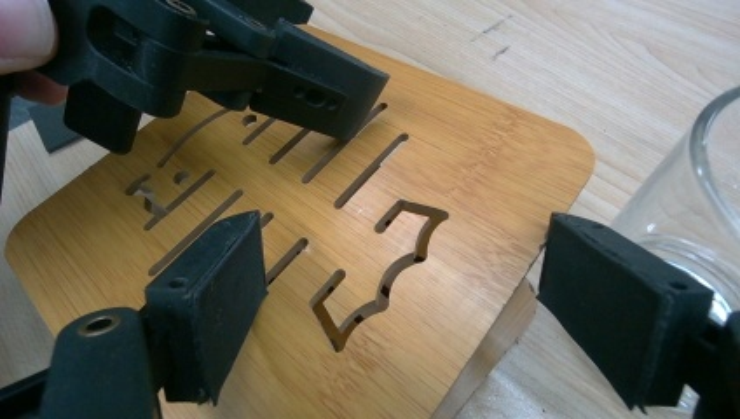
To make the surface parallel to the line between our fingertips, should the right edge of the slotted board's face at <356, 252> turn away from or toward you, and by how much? turn it away from me by 10 deg
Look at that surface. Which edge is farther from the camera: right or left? the left edge
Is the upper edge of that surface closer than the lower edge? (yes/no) no
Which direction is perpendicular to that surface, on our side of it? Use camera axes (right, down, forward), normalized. (-0.16, -0.50, -0.85)
